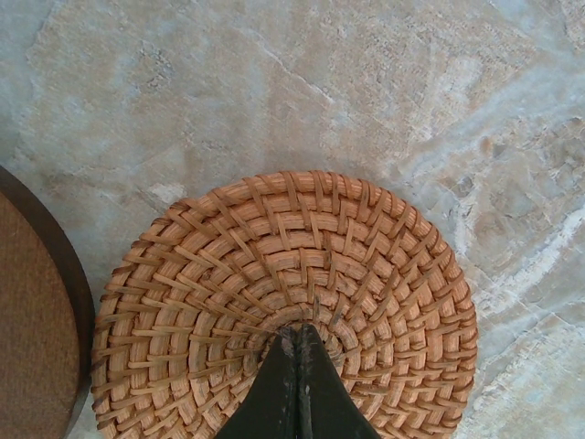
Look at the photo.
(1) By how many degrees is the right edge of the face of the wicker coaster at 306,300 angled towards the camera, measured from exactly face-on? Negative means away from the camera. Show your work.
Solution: Normal (right, down, forward): (0.18, 0.12, -0.98)
Result: -13
